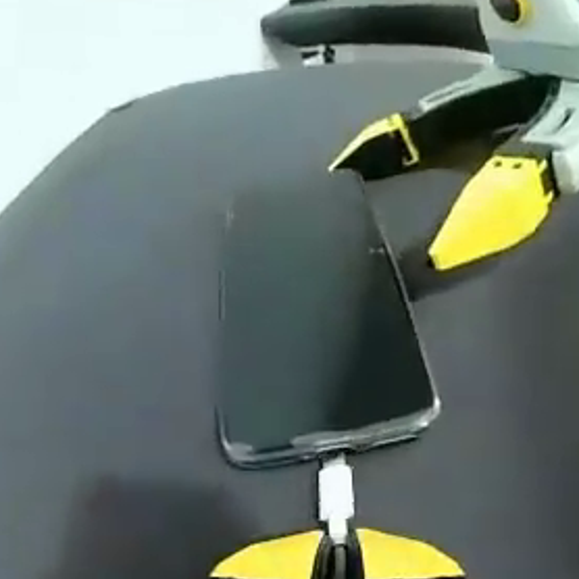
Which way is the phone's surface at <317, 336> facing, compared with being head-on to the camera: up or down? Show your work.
Normal (right, down, forward): [-0.24, -0.69, -0.68]
Result: Up.
